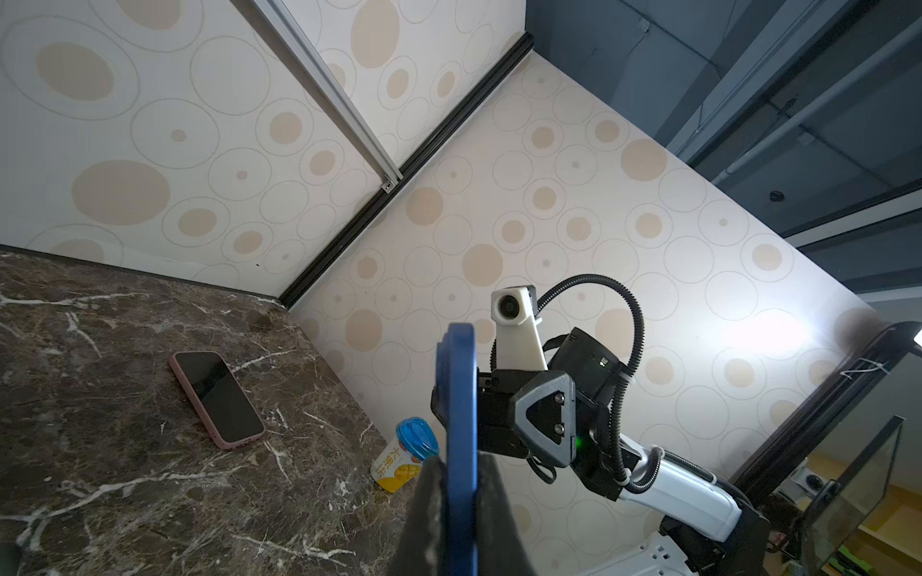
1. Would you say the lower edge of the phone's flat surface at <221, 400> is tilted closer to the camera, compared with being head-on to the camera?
yes
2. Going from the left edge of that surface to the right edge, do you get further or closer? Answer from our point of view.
further
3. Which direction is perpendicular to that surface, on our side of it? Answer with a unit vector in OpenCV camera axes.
x=0.72, y=-0.70, z=0.00
